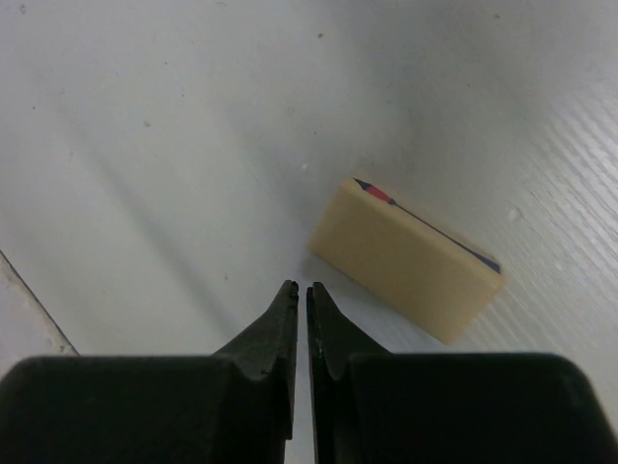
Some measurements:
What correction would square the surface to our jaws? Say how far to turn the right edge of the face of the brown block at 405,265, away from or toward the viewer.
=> Turn it 25° away from the viewer
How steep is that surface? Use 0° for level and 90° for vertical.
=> 0°
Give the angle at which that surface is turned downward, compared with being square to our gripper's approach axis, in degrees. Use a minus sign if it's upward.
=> -30
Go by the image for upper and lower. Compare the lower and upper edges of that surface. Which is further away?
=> Lower
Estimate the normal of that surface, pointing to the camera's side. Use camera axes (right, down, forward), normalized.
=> x=-0.41, y=0.29, z=-0.86
